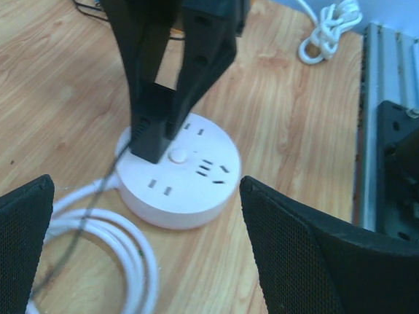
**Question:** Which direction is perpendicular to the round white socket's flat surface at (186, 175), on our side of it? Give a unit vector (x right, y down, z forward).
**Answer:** [0.22, -0.56, -0.80]

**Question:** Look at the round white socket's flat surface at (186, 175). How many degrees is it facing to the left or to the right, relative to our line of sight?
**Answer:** 11° to the right

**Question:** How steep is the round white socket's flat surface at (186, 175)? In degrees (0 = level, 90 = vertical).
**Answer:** 5°

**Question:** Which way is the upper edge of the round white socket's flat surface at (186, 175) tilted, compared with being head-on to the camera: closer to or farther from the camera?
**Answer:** farther from the camera

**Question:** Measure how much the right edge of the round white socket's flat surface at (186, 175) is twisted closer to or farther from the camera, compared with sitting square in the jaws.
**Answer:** 3° farther from the camera

